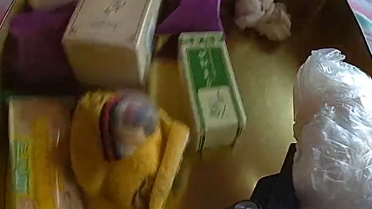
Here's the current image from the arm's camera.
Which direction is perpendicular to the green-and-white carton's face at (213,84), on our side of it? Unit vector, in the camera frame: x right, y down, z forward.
(0.04, -0.46, -0.89)

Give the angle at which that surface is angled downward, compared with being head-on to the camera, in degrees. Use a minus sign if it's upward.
-31

